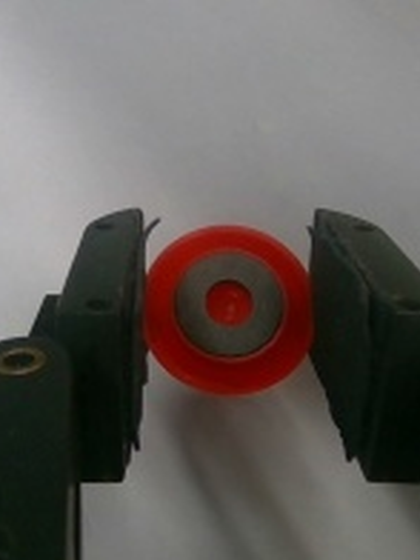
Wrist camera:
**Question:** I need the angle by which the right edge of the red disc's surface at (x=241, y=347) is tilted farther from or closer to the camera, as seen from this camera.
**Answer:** farther by 8 degrees

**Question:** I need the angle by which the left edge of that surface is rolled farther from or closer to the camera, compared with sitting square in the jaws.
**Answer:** closer by 2 degrees

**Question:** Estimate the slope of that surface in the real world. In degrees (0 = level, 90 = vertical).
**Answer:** 31 degrees

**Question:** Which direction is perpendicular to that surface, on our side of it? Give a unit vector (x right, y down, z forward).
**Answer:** [0.08, 0.05, -1.00]

